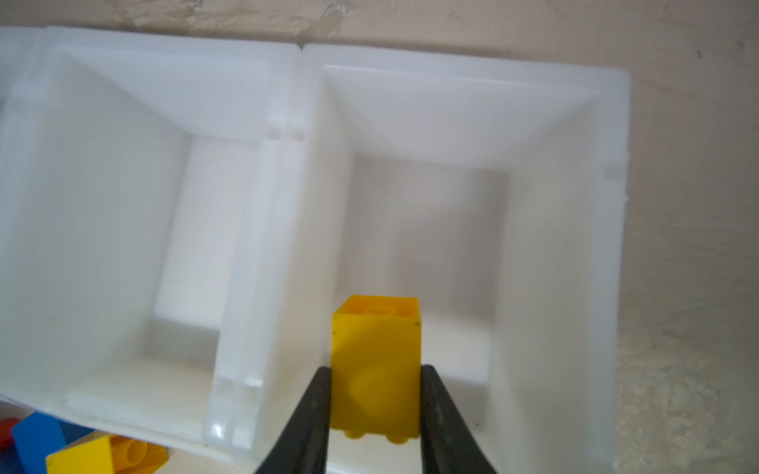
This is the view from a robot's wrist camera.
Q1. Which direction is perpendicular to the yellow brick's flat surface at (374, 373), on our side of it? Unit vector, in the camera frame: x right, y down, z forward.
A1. x=-0.09, y=-0.08, z=-0.99

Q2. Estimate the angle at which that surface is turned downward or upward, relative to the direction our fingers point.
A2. 32° up

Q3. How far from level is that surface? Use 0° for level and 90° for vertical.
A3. 3°

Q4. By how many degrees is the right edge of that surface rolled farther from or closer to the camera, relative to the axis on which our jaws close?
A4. 6° closer

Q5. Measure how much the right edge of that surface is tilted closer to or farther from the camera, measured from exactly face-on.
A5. 6° closer

